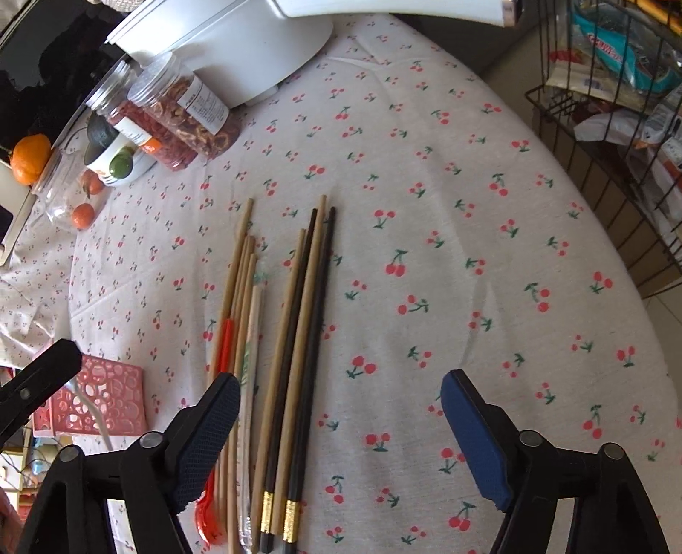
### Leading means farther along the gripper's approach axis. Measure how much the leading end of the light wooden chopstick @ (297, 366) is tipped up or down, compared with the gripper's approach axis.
Up by 59 degrees.

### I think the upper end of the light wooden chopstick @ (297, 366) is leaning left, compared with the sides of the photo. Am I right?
No.

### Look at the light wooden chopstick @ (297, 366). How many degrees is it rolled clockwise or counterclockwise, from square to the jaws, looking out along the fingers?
Clockwise by 8 degrees.

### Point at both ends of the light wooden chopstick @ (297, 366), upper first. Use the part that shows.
(325, 196) and (276, 534)

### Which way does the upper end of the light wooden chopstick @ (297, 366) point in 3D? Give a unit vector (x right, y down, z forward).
[0.13, -0.94, 0.31]

